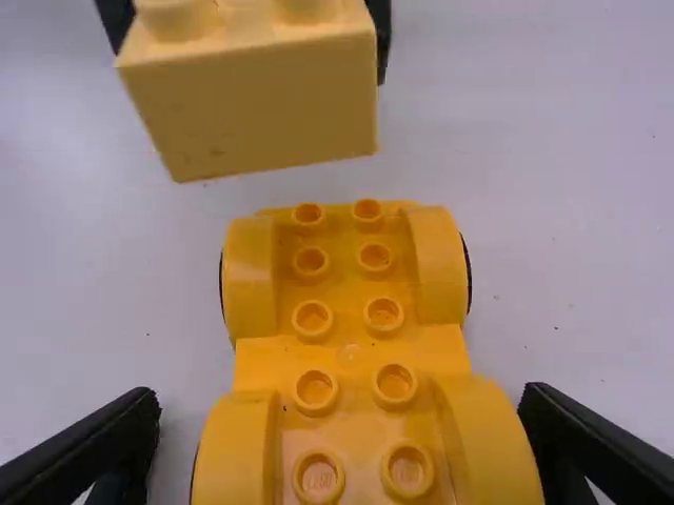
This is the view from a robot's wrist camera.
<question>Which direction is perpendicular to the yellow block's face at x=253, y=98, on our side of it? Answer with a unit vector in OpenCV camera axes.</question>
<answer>(0.14, 0.71, -0.69)</answer>
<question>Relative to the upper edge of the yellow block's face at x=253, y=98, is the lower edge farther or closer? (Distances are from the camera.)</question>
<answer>Farther</answer>
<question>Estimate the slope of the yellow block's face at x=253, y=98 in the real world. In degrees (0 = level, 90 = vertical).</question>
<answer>85°</answer>
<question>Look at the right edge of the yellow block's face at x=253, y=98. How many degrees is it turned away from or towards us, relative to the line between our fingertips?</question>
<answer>8° away</answer>
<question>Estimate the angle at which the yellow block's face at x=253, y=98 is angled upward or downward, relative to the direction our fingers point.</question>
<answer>21° down</answer>
